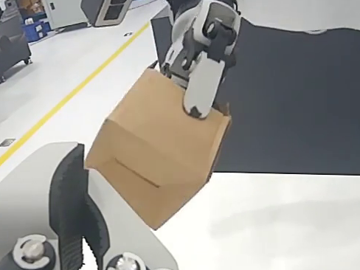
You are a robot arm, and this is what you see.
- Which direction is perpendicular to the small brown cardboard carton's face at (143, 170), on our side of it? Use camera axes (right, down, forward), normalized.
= x=-0.26, y=0.55, z=-0.79
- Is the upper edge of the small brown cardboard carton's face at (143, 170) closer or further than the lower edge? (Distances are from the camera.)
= Closer.
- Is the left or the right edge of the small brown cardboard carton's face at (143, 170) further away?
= Left.
